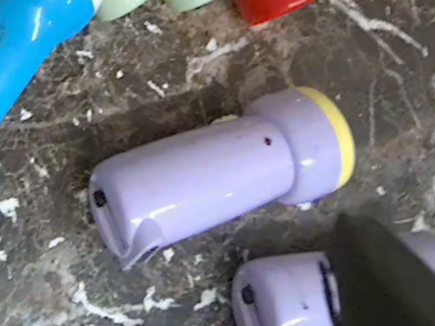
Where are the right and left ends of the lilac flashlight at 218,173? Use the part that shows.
347,123 and 94,222
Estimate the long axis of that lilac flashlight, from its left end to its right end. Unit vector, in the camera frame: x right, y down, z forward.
[0.77, -0.29, 0.57]
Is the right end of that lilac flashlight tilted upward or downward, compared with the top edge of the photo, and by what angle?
22 degrees upward.
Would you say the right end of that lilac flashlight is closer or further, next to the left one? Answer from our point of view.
Further.
